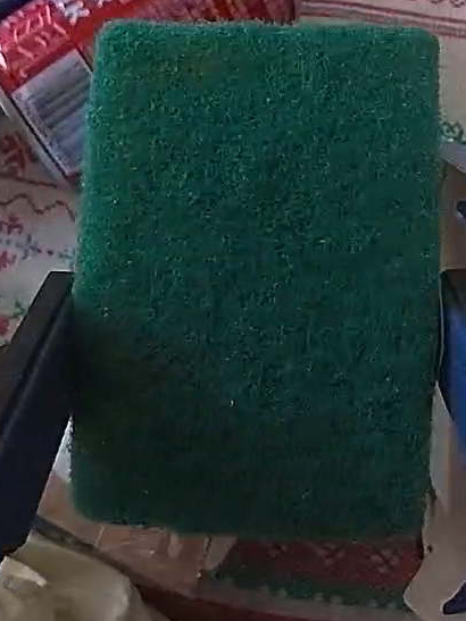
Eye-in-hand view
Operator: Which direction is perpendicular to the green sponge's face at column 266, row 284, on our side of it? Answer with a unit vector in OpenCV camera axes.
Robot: (-0.12, 0.07, -0.99)
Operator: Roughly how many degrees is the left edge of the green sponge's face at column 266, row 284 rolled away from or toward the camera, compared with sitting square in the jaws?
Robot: Away from the camera by 5 deg
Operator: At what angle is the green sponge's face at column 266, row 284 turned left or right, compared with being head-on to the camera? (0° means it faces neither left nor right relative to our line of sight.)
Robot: Left by 4 deg
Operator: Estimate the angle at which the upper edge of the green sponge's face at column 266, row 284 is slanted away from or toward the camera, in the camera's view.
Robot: Toward the camera by 2 deg
